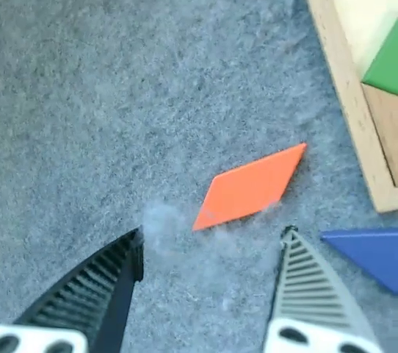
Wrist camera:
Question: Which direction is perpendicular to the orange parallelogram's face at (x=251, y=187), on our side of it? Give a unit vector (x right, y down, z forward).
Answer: x=-0.32, y=0.16, z=-0.94

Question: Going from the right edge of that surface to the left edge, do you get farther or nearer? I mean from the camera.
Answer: farther

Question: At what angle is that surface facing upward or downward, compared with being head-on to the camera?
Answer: 11 deg down

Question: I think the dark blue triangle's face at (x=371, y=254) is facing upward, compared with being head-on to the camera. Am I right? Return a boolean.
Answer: false

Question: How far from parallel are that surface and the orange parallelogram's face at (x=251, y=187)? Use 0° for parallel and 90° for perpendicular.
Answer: 3 deg

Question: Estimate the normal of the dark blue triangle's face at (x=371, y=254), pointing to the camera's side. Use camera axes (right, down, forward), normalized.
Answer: x=-0.33, y=0.11, z=-0.94

